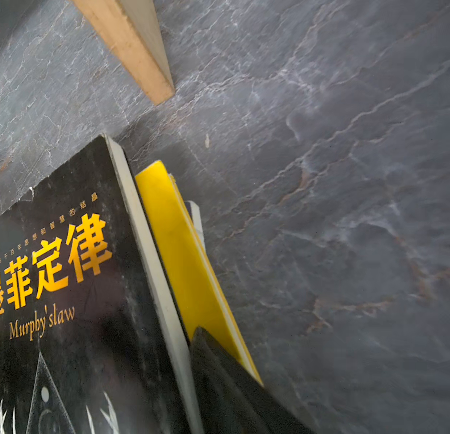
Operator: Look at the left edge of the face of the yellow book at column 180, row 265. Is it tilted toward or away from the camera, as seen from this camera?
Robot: Away.
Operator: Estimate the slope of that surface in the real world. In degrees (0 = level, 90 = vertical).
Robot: 3 deg.
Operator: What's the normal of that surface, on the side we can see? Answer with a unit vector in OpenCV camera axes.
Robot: (-0.13, -0.19, -0.97)
